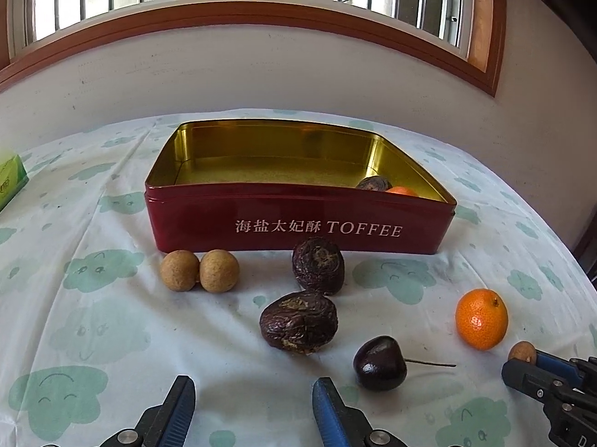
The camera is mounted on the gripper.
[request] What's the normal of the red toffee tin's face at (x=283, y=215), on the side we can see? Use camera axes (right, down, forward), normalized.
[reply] [0.19, 0.53, -0.83]
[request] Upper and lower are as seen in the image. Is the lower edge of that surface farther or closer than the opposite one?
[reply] farther
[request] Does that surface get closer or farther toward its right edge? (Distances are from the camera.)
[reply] farther
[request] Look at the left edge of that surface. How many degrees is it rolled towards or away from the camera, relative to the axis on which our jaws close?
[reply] 4° towards the camera
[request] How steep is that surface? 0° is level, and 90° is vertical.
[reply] 87°
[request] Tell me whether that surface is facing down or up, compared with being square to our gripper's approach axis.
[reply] down
